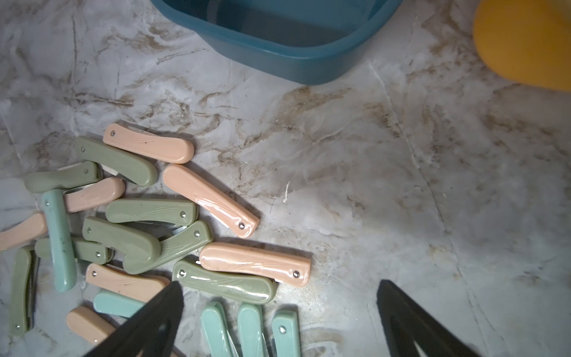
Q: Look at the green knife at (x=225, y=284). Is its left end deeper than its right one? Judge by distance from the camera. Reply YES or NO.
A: YES
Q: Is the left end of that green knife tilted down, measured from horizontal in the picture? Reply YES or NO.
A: NO
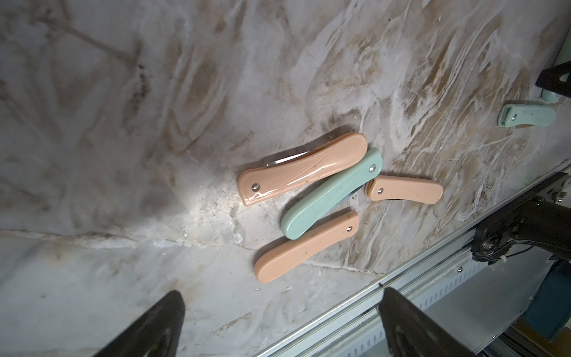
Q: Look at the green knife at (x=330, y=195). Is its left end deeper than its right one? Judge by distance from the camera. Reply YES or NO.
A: NO
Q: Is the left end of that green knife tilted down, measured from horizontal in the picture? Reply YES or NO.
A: YES
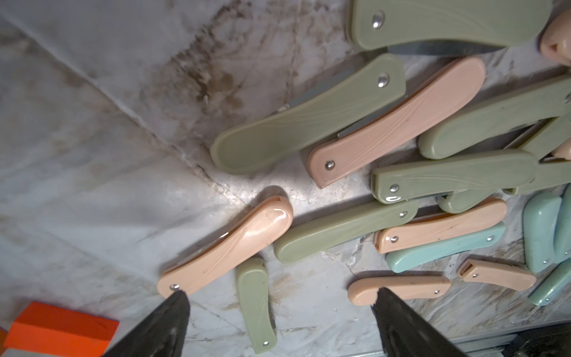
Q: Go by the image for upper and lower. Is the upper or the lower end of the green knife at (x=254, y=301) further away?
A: the lower end
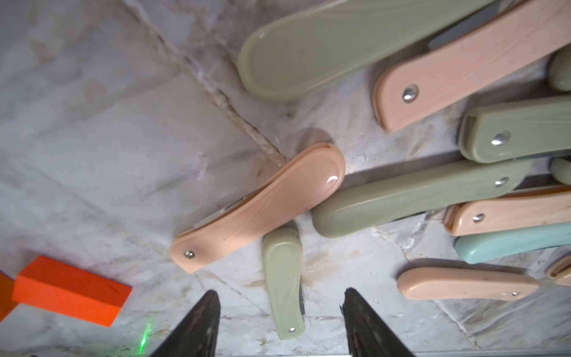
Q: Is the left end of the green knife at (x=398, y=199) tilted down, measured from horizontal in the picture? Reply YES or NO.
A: YES
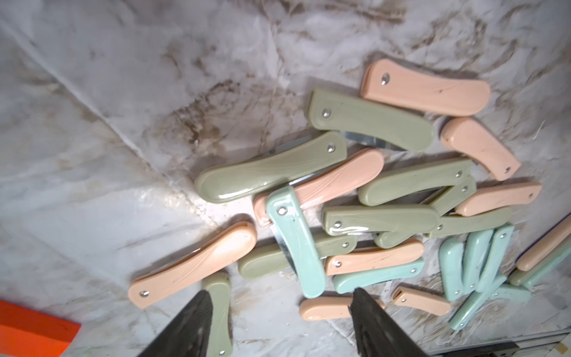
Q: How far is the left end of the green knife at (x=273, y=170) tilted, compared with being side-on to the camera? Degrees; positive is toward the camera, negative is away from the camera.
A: 7
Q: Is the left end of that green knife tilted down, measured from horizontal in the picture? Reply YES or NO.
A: YES
